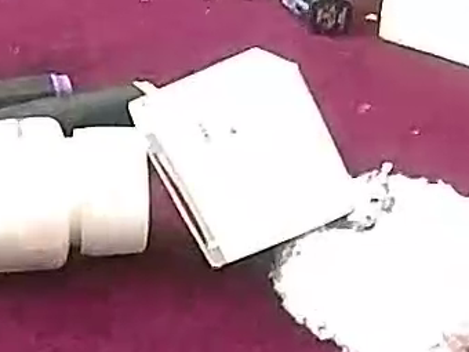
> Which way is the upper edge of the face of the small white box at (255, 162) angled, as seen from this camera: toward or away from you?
Toward.
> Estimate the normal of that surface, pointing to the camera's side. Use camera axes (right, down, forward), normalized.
[0.12, 0.19, -0.97]
